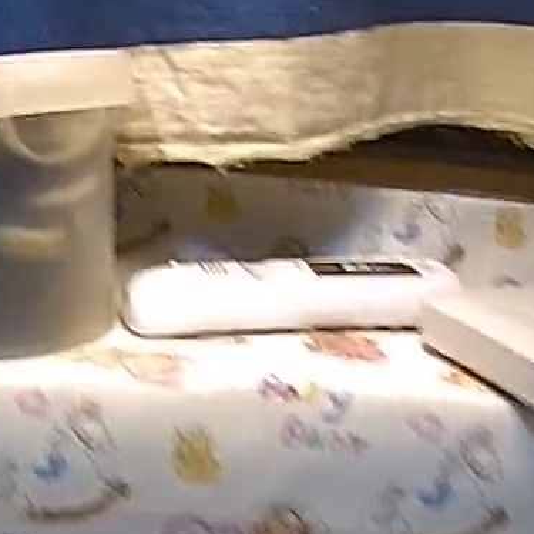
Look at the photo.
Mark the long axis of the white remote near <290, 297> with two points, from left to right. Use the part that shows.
<121, 304> and <458, 297>
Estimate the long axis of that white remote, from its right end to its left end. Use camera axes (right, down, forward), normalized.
[-0.98, 0.05, -0.19]
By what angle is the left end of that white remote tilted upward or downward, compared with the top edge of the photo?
1° down.
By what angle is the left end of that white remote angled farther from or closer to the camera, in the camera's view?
13° closer.
